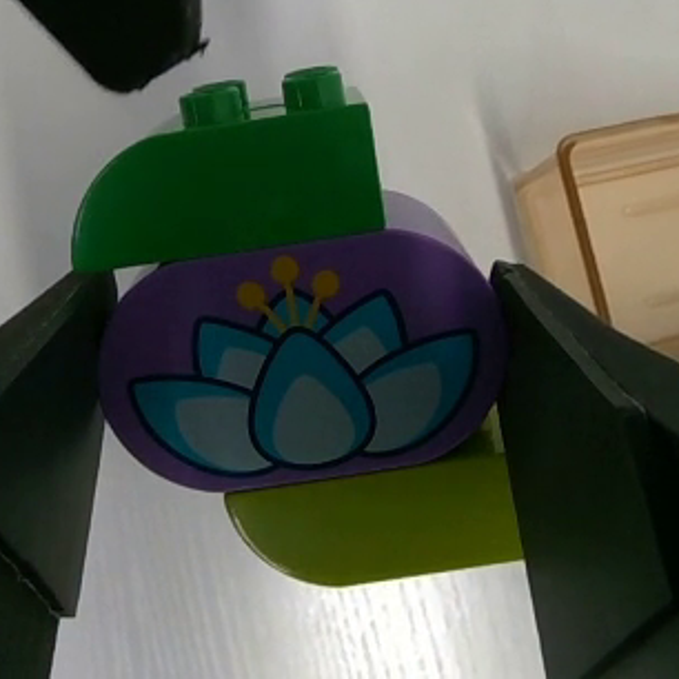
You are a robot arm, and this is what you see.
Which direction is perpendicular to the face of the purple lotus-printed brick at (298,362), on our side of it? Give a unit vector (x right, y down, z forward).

(0.03, 0.36, -0.93)

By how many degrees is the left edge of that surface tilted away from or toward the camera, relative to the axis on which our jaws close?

0°

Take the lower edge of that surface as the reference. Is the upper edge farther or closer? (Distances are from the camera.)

Closer

